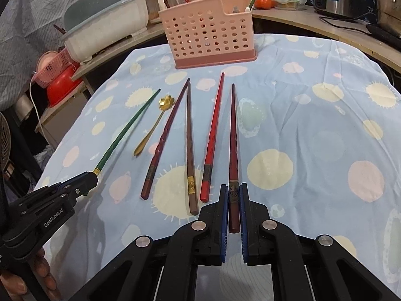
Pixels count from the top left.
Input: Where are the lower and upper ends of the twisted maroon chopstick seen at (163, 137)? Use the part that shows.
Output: (143, 199) and (189, 78)
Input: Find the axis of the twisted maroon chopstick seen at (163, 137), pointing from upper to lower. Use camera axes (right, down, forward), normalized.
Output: x=-0.15, y=0.77, z=-0.62
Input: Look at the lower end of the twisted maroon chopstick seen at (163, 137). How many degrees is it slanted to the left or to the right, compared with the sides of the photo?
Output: 20 degrees left.
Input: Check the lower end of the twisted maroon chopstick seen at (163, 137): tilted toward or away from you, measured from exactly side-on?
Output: Toward.
